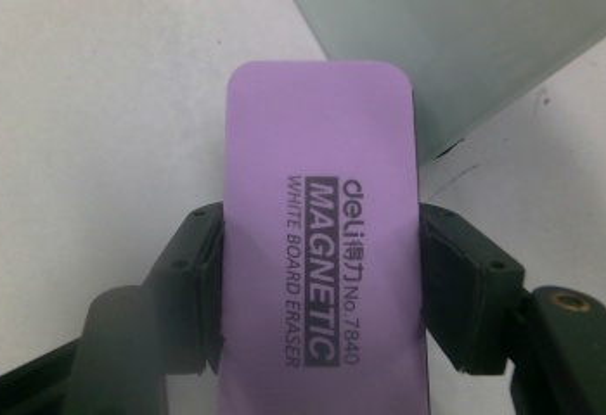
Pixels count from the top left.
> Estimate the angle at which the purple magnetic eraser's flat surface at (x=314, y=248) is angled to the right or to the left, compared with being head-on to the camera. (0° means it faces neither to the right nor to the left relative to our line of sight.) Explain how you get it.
Normal (right, down, forward): x=0.00, y=-0.13, z=-0.99
Result: 2° right
